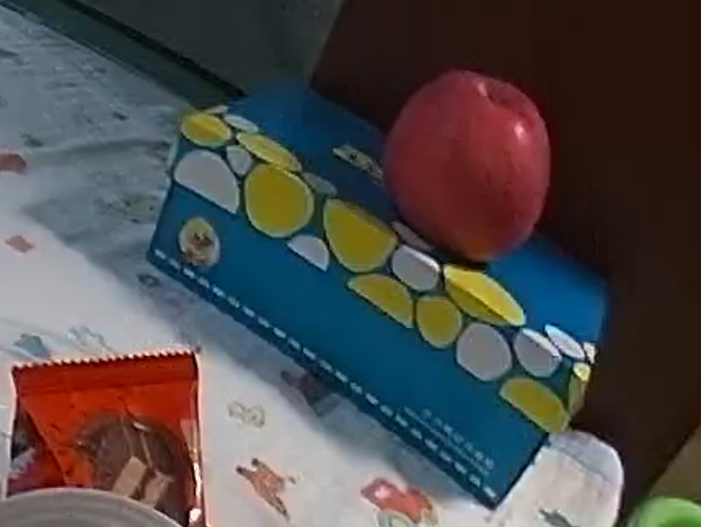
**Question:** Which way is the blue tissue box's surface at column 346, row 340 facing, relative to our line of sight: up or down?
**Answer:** Down

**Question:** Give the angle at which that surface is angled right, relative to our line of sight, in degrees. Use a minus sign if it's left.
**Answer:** -24

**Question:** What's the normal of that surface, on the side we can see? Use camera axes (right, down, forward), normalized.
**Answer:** (-0.35, 0.34, -0.87)

